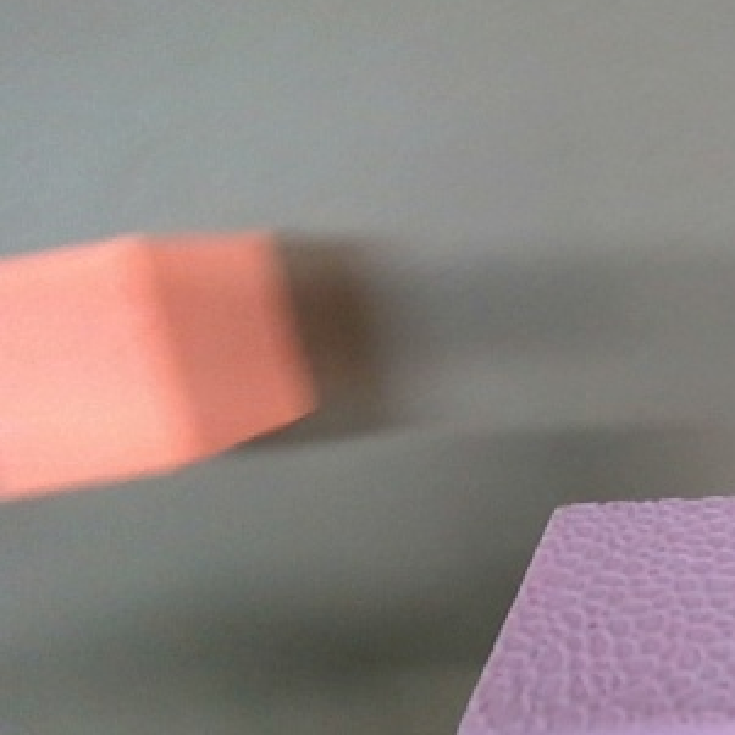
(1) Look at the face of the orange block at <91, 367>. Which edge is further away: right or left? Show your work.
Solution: Normal (right, down, forward): x=-0.44, y=0.19, z=-0.88
Result: Left.
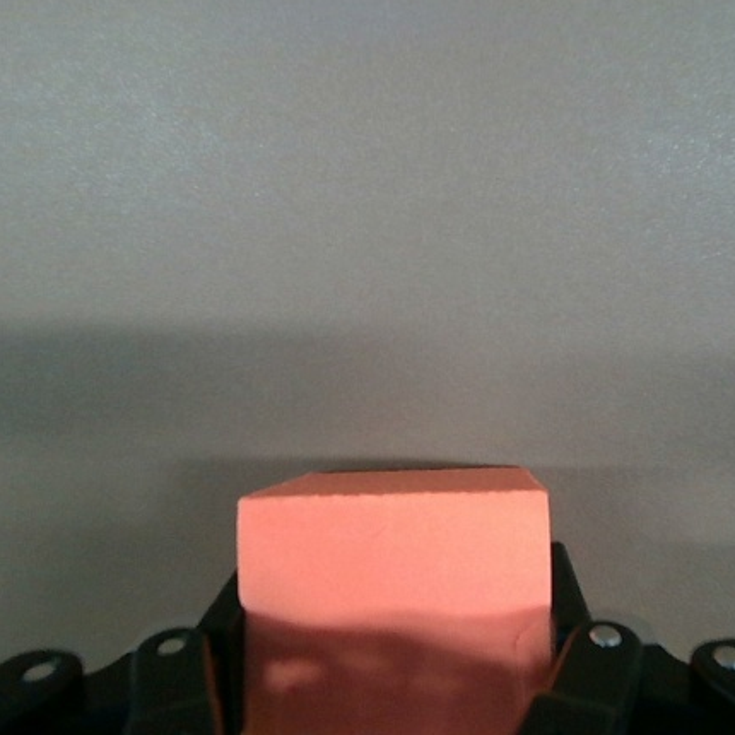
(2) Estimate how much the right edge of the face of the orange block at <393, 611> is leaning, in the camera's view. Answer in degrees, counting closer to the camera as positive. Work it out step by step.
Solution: Normal (right, down, forward): x=-0.15, y=0.01, z=-0.99
Result: 6
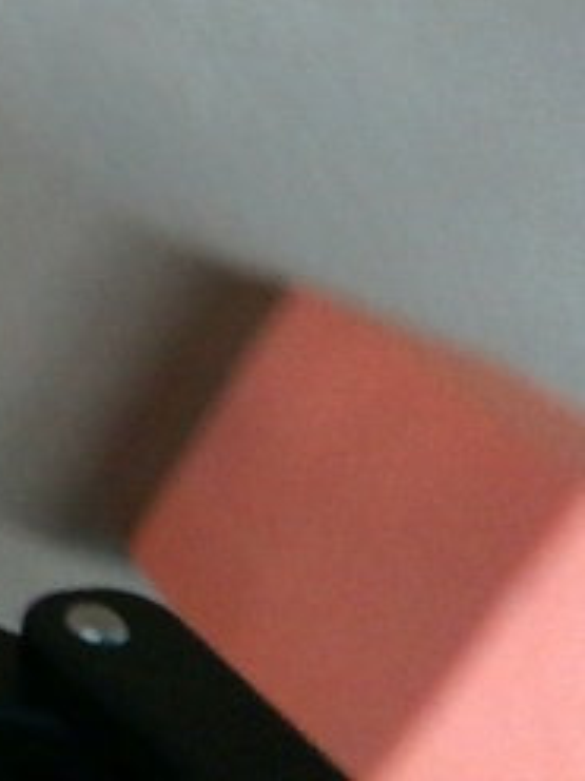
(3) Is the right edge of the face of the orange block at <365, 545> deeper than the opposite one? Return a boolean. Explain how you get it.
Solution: Normal (right, down, forward): x=-0.69, y=-0.23, z=-0.68
Result: False
